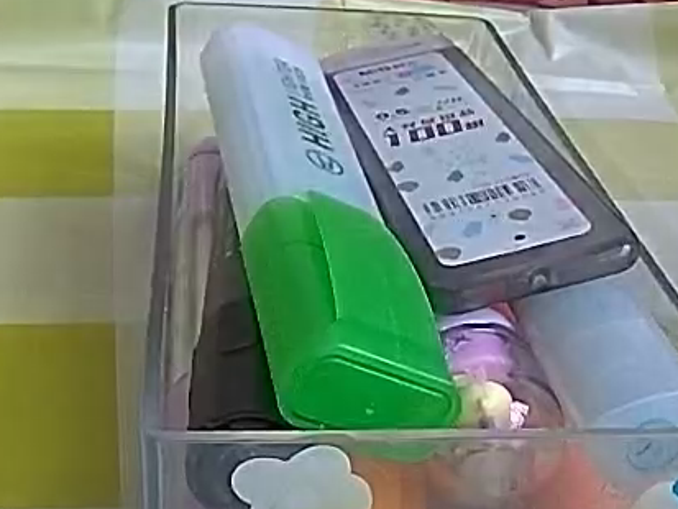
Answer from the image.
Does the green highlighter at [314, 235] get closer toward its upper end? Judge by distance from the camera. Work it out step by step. Ends: upper [245, 20]; lower [386, 450]
Axis, lower to upper (right, down, forward): (-0.18, -0.50, 0.85)
Result: Nope.
